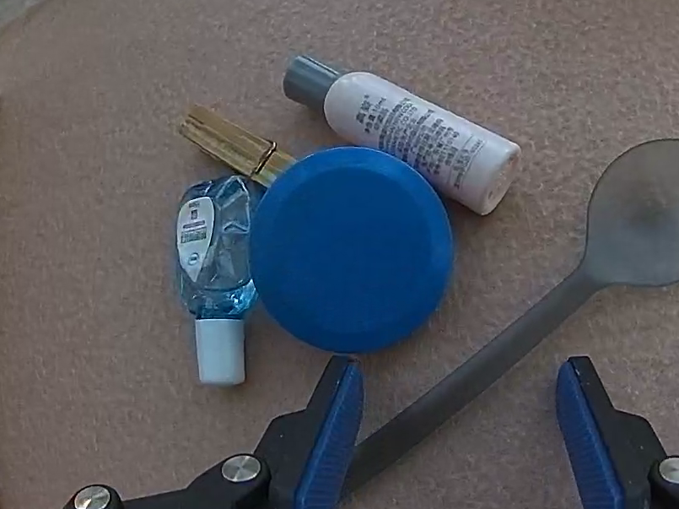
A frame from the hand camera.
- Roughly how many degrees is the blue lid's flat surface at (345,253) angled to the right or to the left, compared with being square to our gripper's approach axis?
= Right by 9 degrees
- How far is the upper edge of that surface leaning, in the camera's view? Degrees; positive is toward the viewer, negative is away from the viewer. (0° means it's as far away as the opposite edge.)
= 1
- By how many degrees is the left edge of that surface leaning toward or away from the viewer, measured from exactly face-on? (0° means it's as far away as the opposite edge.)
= Away by 4 degrees
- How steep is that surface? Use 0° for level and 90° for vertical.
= 22 degrees
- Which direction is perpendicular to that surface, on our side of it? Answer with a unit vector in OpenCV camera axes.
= (-0.08, 0.02, -1.00)
